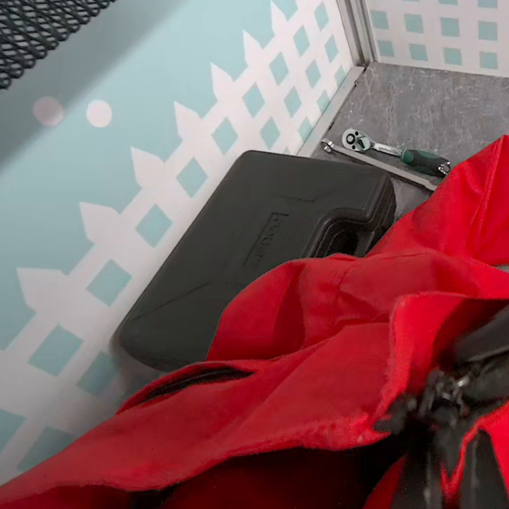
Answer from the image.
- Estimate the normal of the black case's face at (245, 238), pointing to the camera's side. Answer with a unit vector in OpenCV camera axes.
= (-0.42, -0.53, -0.74)
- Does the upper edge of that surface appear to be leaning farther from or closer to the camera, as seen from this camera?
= farther from the camera
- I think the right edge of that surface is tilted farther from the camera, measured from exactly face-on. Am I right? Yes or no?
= no
